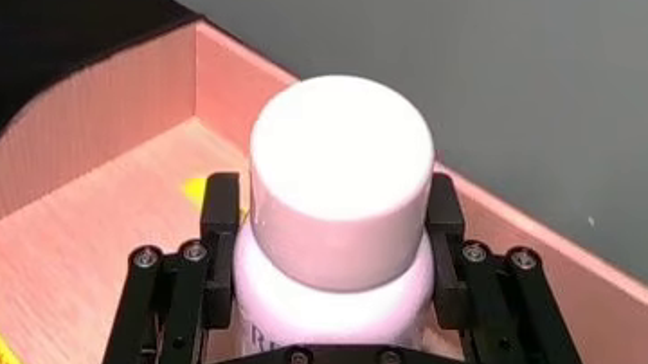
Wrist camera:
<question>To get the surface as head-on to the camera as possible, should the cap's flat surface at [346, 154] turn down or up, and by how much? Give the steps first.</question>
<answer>Normal (right, down, forward): x=0.00, y=-0.67, z=-0.75
Result: Turn it 44 deg down</answer>
